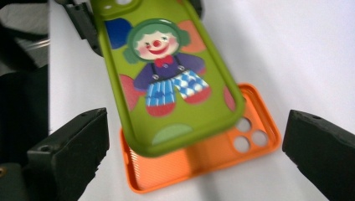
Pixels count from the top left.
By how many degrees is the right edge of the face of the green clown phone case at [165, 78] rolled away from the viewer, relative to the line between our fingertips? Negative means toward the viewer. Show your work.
Normal (right, down, forward): (-0.06, -0.35, -0.94)
Line between the fingertips: (1.00, 0.01, 0.01)
Result: -4
